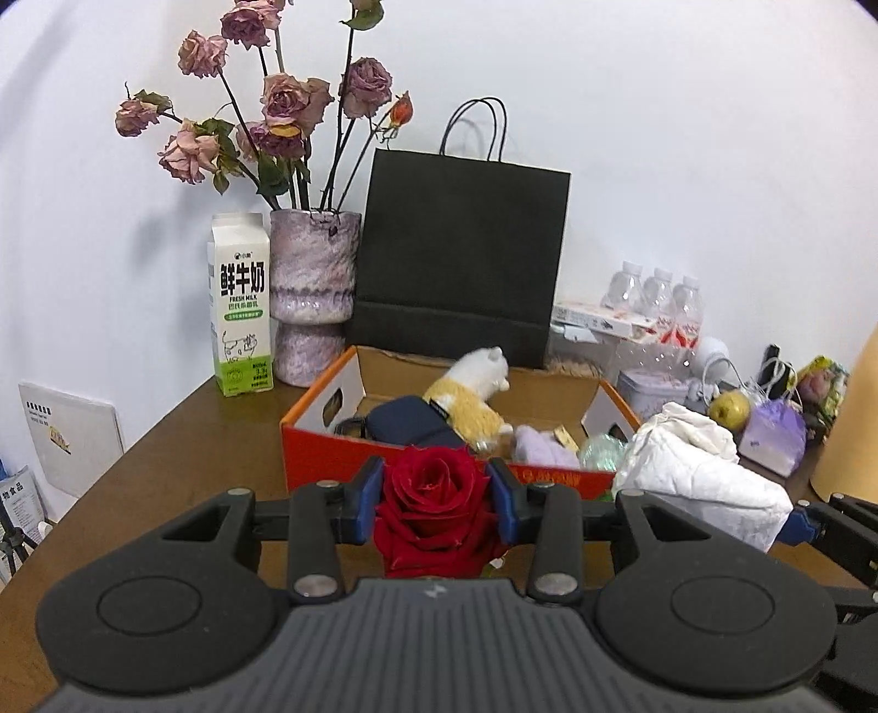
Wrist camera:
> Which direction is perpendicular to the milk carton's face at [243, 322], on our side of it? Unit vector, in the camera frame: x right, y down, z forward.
(0.62, 0.29, -0.73)
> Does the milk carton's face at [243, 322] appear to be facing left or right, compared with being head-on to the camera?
Right
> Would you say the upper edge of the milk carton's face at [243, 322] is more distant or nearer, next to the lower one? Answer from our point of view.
Nearer
